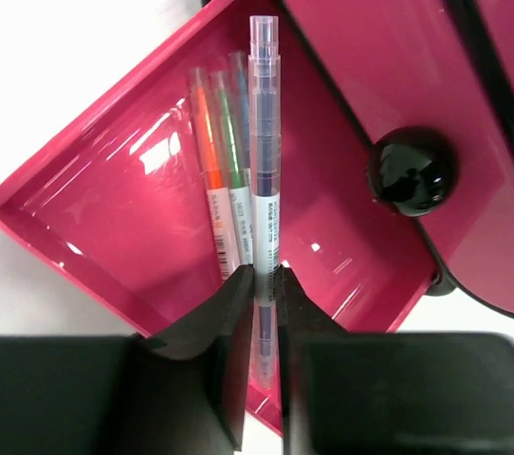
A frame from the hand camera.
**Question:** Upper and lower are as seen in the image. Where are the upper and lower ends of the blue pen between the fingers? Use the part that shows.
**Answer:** <264, 16> and <266, 387>

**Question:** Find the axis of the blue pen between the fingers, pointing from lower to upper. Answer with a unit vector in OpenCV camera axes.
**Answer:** x=-0.02, y=-0.90, z=-0.44

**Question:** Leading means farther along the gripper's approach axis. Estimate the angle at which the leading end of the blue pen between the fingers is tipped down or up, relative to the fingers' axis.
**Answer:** 66 degrees up

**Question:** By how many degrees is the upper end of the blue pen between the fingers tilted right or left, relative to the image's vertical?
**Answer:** 0 degrees

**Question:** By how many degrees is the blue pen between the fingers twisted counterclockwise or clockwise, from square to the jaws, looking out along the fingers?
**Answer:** 1 degree clockwise

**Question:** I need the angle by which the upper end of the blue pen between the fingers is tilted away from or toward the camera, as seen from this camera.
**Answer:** 29 degrees toward

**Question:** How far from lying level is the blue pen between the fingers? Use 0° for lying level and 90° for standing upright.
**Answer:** 21 degrees

